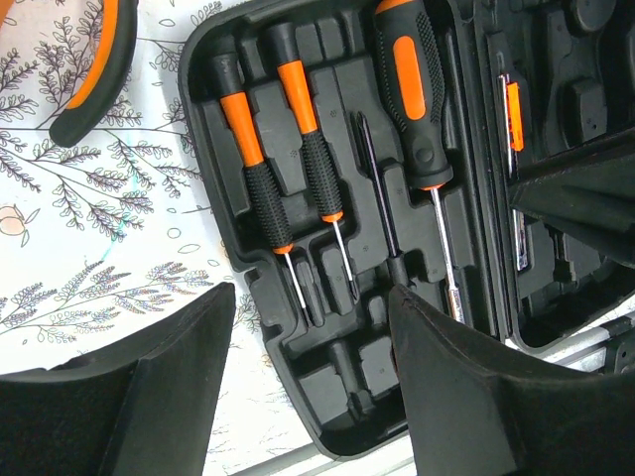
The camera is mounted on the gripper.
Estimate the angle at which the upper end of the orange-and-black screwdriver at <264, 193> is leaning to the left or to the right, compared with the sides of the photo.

Left by 19°

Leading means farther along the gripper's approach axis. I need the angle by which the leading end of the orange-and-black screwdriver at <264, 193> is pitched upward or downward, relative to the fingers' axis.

Up by 61°

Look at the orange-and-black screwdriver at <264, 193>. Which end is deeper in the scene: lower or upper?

Lower

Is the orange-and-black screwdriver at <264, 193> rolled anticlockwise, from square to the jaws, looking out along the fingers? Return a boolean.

True

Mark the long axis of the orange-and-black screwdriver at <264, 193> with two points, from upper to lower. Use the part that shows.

<215, 46> and <308, 324>

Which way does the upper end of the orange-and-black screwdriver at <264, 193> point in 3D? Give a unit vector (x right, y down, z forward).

x=-0.27, y=-0.90, z=-0.33

